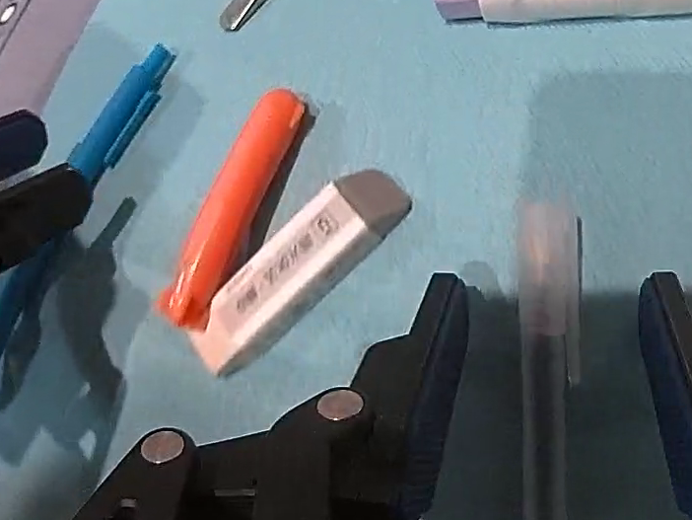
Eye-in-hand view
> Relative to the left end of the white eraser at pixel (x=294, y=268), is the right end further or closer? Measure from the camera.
Closer.
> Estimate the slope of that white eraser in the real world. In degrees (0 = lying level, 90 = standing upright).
0°.
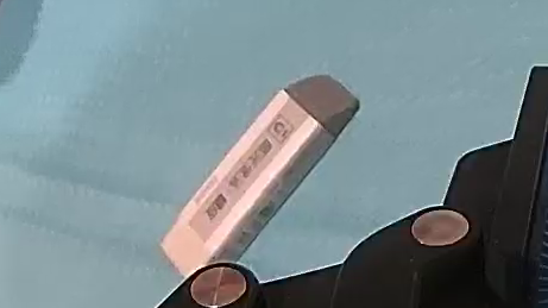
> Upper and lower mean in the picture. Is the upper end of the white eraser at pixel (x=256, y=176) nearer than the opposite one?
Yes.
